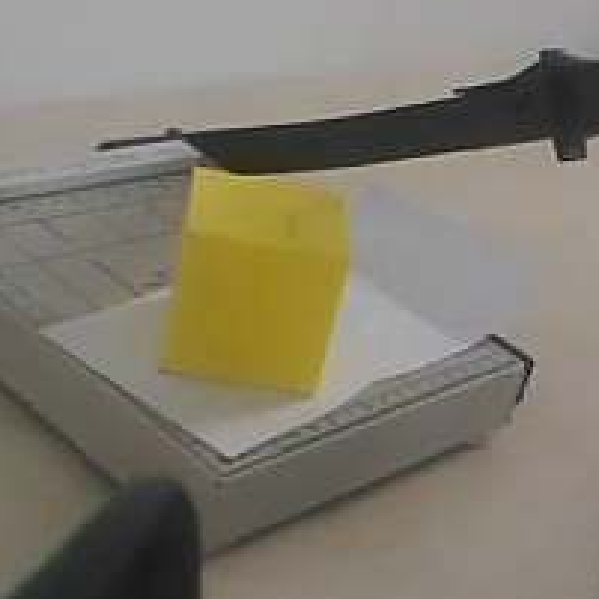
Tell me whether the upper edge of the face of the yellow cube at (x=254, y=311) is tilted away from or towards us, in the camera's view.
towards
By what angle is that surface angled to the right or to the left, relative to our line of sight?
0 degrees
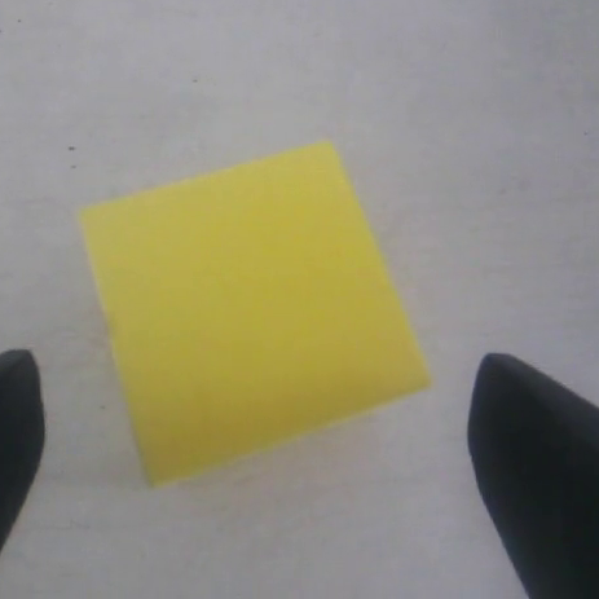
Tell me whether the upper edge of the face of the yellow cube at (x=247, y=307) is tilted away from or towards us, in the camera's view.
away
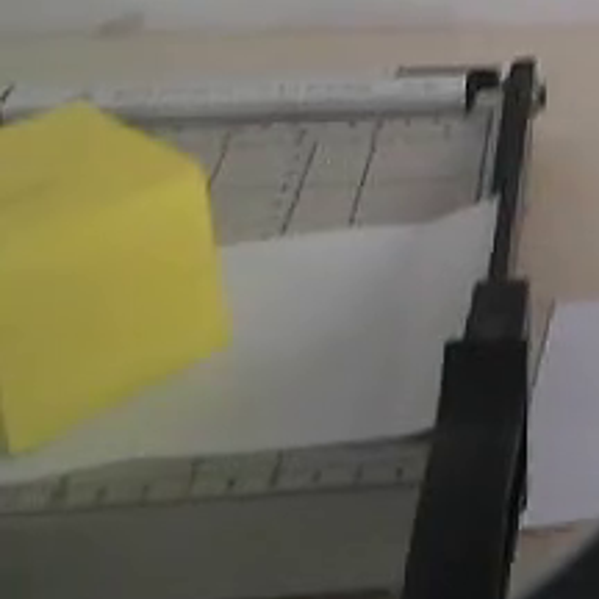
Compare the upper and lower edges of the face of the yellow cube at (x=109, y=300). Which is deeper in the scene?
lower
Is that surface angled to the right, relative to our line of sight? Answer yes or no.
yes
